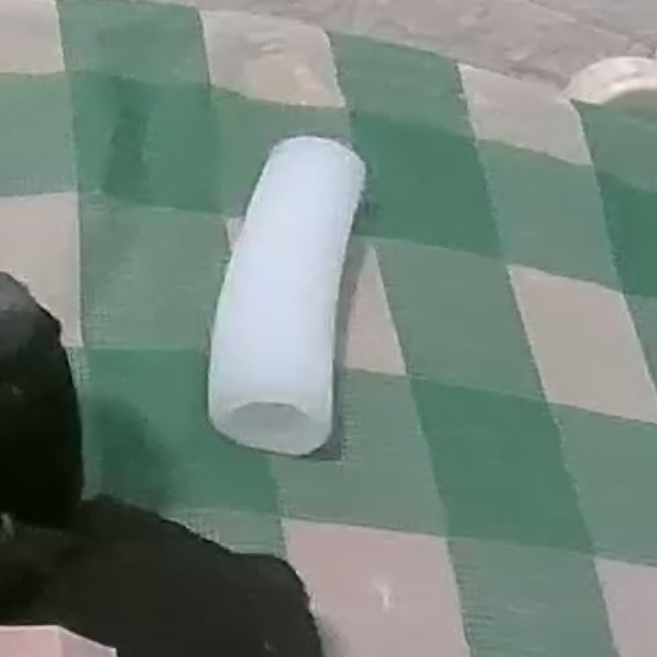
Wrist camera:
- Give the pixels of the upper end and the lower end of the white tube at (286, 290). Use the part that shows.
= (312, 135) and (256, 447)
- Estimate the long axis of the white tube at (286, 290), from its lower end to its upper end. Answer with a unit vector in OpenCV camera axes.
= x=0.15, y=-0.78, z=0.61
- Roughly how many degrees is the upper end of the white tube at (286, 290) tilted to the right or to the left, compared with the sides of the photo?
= to the right by 10°
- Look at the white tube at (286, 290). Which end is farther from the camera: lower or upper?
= the upper end
